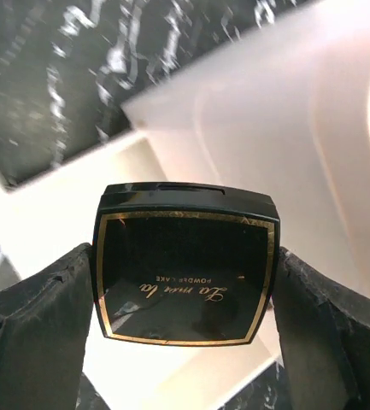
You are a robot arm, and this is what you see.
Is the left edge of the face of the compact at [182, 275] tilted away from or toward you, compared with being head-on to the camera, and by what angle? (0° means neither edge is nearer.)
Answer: toward by 2 degrees
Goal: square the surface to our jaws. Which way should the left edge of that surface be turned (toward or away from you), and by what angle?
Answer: turn it away from me by 3 degrees
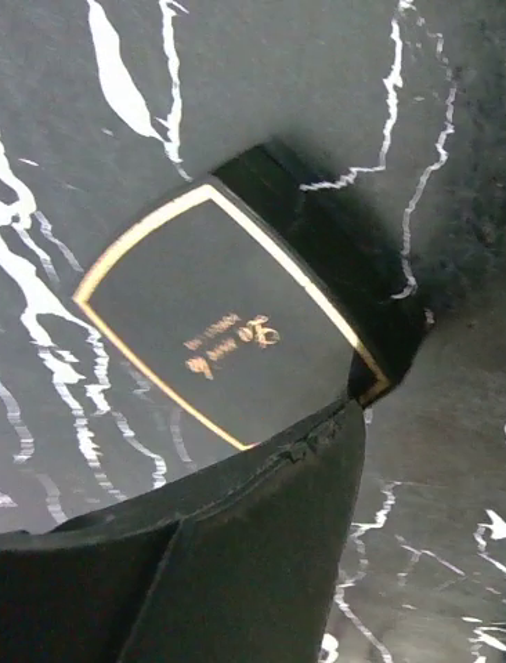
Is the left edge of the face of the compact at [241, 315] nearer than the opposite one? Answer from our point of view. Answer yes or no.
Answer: no
